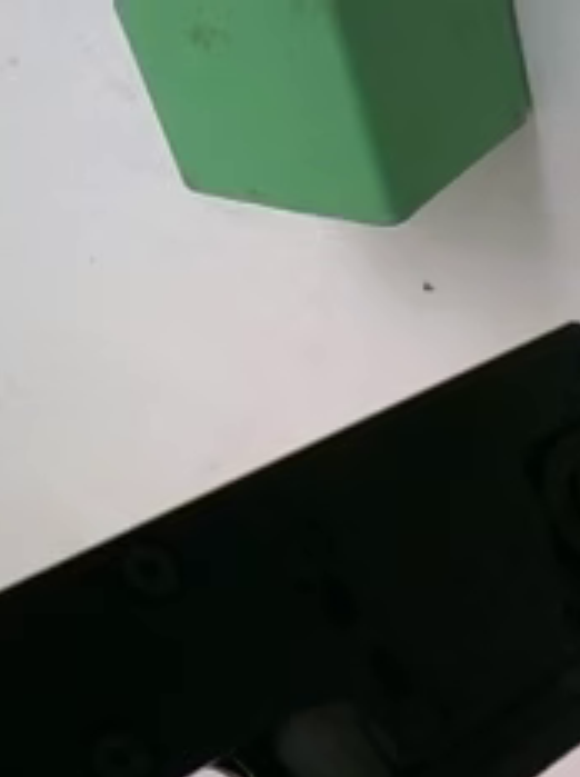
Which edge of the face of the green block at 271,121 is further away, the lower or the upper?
the lower edge
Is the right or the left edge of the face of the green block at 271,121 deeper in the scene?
the left edge
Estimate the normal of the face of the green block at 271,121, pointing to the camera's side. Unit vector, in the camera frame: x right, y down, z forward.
(-0.61, 0.54, -0.57)
